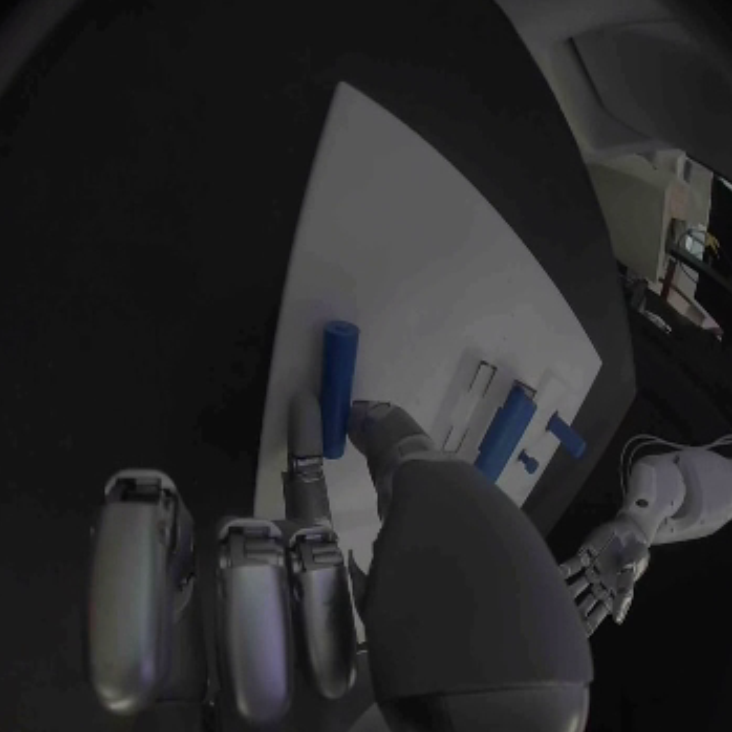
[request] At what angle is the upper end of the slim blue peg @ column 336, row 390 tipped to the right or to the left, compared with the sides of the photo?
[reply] To the right by 3 degrees
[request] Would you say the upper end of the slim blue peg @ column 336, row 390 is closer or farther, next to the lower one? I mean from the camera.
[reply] Closer
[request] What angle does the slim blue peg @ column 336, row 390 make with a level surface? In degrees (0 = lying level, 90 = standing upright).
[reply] 4 degrees
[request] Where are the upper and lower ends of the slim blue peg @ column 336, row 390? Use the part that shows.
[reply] column 341, row 321 and column 332, row 458
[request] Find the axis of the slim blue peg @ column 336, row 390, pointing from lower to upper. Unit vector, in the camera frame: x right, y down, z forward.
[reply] x=0.13, y=-0.87, z=-0.47
